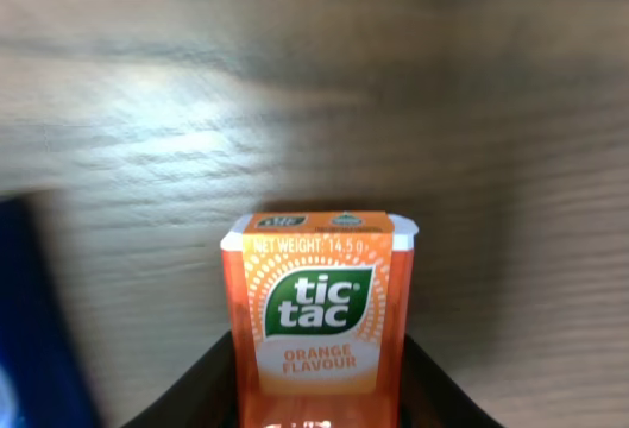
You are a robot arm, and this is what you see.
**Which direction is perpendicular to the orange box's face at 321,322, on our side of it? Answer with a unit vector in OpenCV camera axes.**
(0.03, 0.21, -0.98)

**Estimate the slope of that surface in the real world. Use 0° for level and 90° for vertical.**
3 deg.

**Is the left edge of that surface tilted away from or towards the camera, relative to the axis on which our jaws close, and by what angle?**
5 deg towards.

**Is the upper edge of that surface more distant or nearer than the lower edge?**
Nearer.

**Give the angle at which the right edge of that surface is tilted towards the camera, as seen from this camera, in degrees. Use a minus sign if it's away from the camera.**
-3

